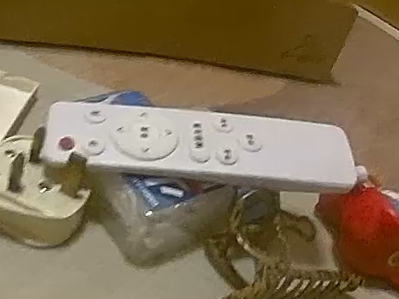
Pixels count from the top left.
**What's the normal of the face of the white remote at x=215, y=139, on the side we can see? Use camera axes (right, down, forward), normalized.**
x=0.19, y=-0.65, z=-0.74

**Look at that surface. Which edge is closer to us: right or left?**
The left edge.

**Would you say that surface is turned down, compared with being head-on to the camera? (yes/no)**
No.

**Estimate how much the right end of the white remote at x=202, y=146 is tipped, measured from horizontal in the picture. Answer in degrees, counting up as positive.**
-7

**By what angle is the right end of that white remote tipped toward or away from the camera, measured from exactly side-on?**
9 deg away from the camera.

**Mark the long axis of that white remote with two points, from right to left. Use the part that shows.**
x=358, y=167 and x=44, y=128

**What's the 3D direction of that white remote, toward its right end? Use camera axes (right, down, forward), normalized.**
x=0.98, y=0.11, z=0.15

